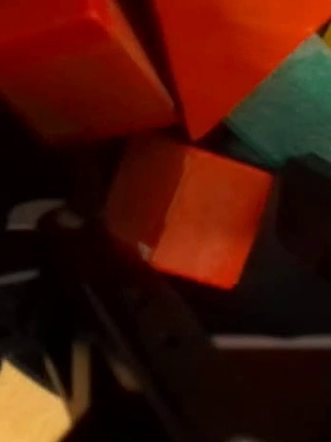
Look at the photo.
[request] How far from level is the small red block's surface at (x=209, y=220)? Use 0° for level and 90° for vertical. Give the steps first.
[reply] Normal (right, down, forward): (0.33, 0.39, -0.86)
Up: (0.21, 0.41, -0.89)
Result: 7 degrees
